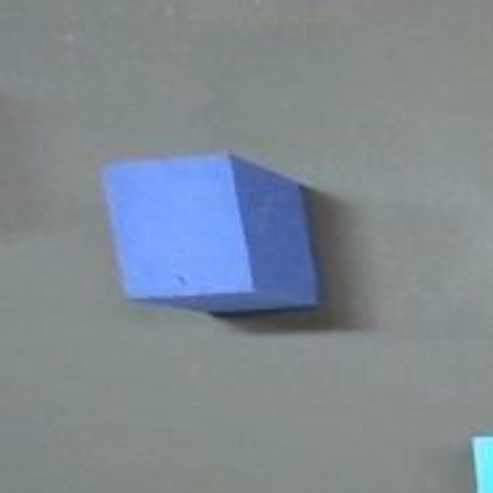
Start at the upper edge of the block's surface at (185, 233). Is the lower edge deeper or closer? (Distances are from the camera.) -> closer
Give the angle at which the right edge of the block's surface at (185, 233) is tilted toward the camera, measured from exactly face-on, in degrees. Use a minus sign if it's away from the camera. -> 35
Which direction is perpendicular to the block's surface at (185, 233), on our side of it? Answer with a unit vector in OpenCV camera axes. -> (-0.53, -0.12, -0.84)
